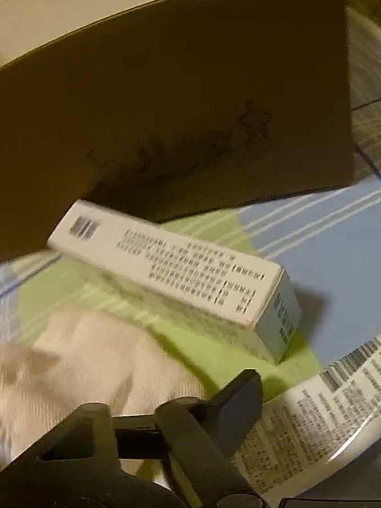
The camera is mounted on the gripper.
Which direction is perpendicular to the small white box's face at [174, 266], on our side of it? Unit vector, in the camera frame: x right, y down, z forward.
(-0.41, -0.50, -0.76)
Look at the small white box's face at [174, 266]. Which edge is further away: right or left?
the left edge
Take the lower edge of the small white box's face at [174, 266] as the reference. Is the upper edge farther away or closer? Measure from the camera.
farther away
